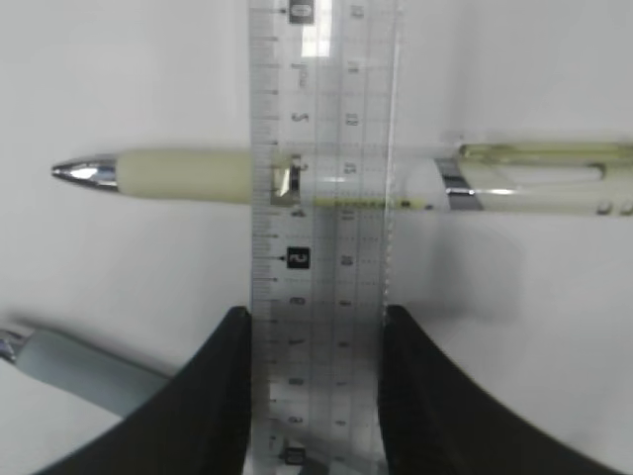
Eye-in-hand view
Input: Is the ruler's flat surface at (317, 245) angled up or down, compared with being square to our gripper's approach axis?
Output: up
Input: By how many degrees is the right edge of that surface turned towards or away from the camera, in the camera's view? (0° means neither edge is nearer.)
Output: away by 1°
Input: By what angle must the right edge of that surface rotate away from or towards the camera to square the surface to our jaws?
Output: turn it away from the camera by 1°
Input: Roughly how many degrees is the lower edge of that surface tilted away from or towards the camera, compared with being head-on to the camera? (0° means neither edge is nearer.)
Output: away by 16°
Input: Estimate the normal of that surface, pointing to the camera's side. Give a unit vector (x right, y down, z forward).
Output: x=0.01, y=0.27, z=-0.96
